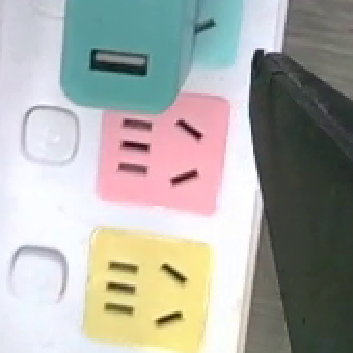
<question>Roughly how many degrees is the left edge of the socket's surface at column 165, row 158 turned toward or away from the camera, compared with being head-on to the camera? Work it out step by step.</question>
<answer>Normal (right, down, forward): x=-0.07, y=0.36, z=-0.93
Result: 5 deg away.</answer>
